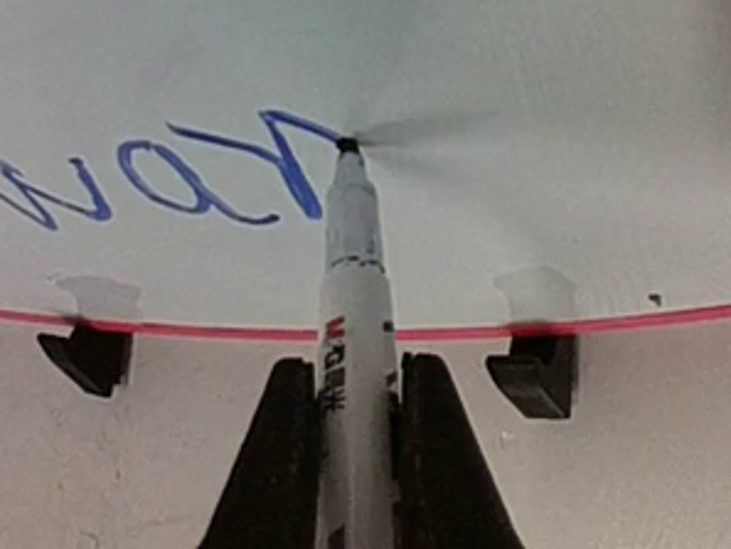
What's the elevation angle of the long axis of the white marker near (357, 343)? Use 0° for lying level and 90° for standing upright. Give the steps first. Ends: lower (365, 548); upper (350, 139)
Axis, upper to lower (right, down, forward): x=0.03, y=0.58, z=-0.81
Up: x=-0.44, y=-0.12, z=-0.89
Result: 40°
